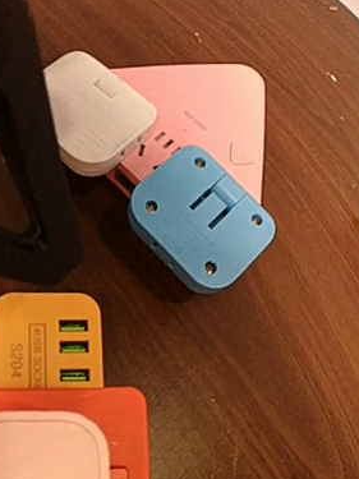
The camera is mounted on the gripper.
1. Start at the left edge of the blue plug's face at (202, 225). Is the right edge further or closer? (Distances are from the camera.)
Further
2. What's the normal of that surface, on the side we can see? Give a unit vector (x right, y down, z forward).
[0.22, -0.30, -0.93]
